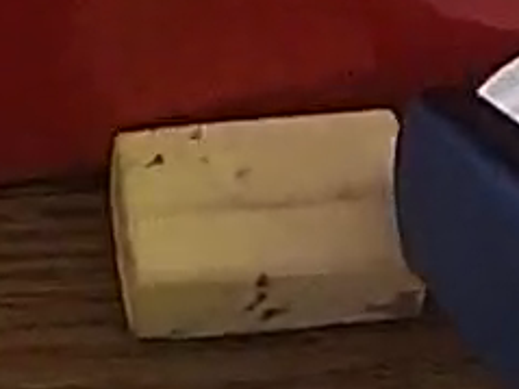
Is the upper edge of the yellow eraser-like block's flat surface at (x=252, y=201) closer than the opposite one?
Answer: No.
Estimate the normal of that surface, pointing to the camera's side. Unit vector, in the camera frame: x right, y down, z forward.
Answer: [0.11, -0.57, -0.82]
